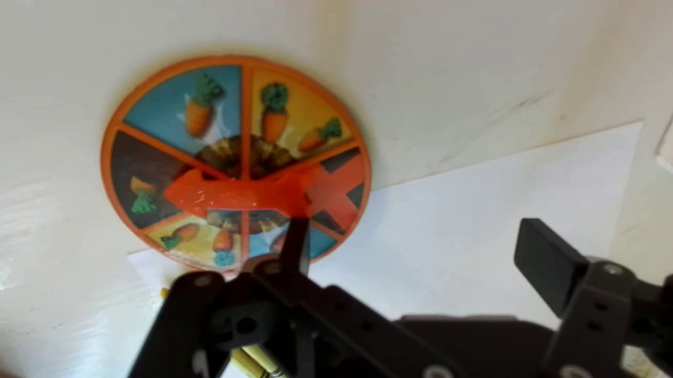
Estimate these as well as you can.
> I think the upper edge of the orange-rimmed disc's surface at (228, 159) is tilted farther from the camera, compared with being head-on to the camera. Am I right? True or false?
false
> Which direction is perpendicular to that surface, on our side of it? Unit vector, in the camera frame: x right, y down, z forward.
(0.11, 0.53, -0.84)
